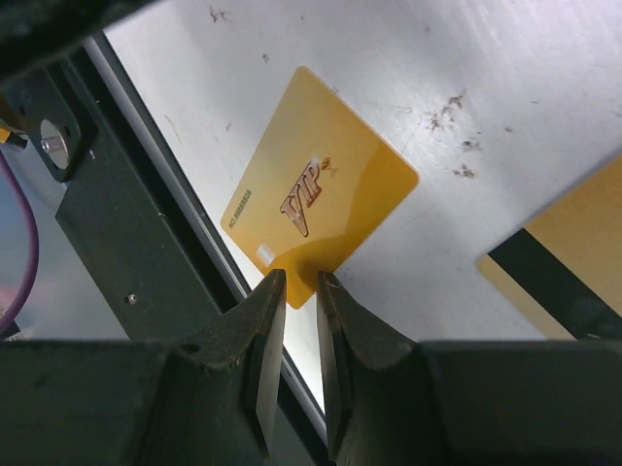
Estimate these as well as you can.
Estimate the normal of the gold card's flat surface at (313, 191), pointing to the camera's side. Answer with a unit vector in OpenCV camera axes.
x=-0.58, y=0.37, z=-0.73
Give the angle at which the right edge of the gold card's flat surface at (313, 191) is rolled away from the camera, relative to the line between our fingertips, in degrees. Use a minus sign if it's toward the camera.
-36
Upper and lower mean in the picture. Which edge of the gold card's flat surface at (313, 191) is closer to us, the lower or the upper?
Upper
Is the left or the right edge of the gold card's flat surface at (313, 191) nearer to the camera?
Right
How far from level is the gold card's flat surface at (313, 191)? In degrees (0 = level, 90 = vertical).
0°
